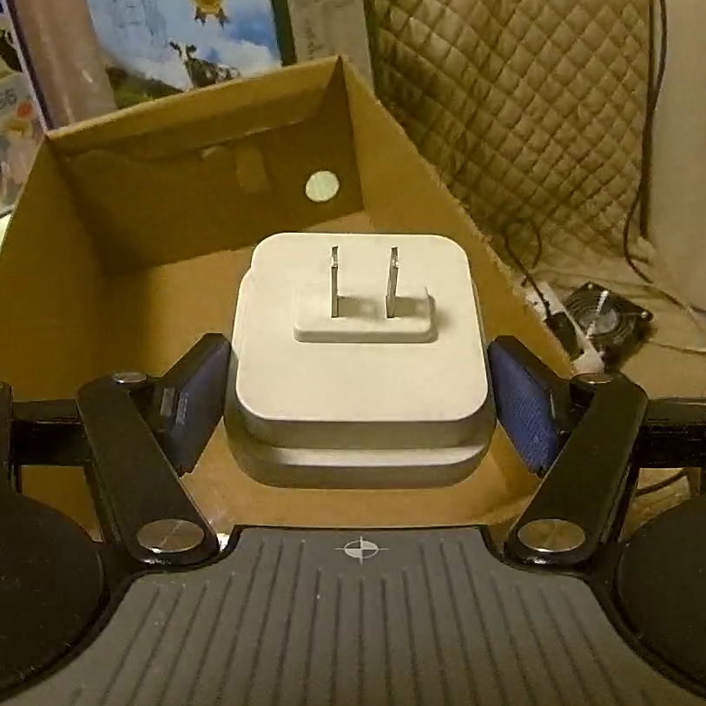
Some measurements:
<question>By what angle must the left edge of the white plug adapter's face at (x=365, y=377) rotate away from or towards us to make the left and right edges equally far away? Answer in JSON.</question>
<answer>{"turn": "away", "degrees": 2}</answer>
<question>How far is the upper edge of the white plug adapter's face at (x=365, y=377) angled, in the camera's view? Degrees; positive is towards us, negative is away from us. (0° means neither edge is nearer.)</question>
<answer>-34</answer>
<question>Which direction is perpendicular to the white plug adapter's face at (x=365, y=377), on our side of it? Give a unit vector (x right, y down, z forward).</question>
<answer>x=0.01, y=-0.59, z=-0.81</answer>
